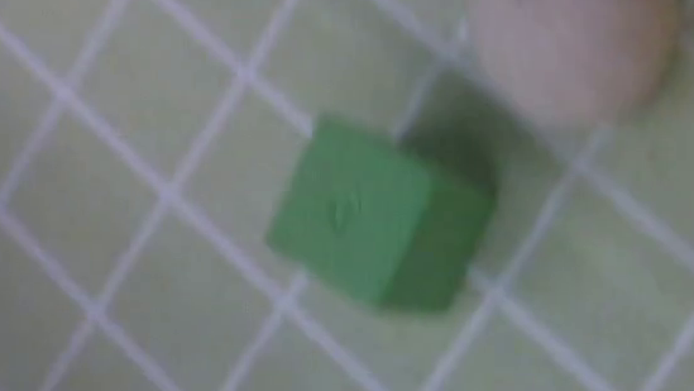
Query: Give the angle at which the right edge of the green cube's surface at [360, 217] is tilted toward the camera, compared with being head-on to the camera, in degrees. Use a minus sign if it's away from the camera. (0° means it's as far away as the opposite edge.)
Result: 31
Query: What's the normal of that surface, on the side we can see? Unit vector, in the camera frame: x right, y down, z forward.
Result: (-0.52, -0.13, -0.85)
